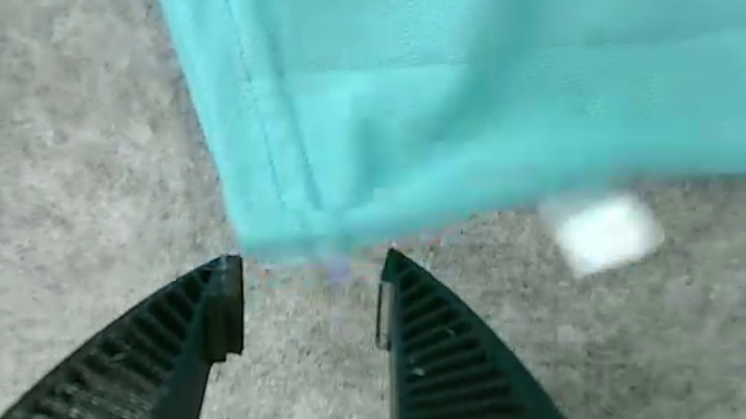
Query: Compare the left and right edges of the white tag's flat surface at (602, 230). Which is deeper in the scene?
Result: the right edge
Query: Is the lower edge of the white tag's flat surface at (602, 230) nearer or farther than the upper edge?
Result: farther
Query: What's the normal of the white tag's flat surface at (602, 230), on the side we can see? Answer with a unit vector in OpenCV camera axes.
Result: x=0.10, y=0.43, z=-0.90
